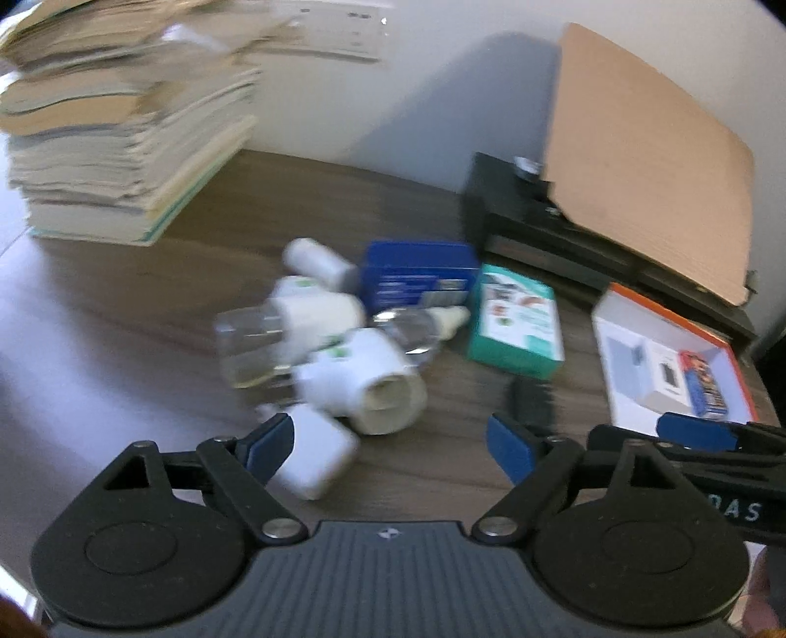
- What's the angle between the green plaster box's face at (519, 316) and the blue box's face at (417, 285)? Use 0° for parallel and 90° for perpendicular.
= 90°
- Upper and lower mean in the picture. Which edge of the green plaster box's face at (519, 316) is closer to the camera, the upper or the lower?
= the lower edge
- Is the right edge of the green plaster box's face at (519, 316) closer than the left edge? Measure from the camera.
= no
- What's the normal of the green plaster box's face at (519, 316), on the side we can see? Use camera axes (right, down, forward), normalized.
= x=0.21, y=-0.68, z=-0.70
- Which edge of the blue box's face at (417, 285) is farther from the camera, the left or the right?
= the right edge
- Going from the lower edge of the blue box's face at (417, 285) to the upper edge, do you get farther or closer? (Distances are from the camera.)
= closer
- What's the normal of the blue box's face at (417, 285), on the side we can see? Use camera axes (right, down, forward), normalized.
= x=0.25, y=0.73, z=-0.63
